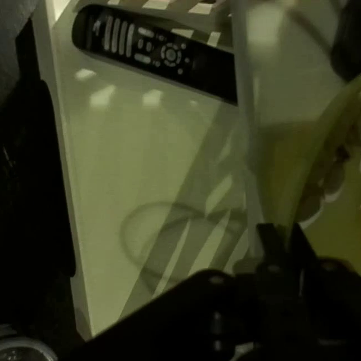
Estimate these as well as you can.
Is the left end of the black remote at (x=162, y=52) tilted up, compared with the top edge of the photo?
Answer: Yes.
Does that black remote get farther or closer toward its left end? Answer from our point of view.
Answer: Closer.
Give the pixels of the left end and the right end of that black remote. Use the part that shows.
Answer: (x=74, y=18) and (x=243, y=83)
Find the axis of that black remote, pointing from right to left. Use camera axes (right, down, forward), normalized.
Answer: (-0.87, -0.18, -0.46)
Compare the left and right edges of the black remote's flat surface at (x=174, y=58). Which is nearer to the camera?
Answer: Left.
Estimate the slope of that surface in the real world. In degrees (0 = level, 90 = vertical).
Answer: 7°.
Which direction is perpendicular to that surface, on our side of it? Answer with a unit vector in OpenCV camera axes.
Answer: (0.42, 0.13, -0.90)
